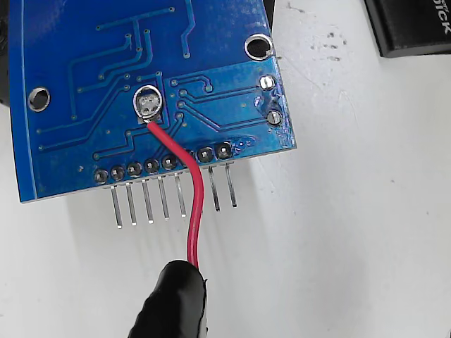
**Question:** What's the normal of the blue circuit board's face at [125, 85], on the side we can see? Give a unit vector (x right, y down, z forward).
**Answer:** x=-0.03, y=-0.06, z=-1.00

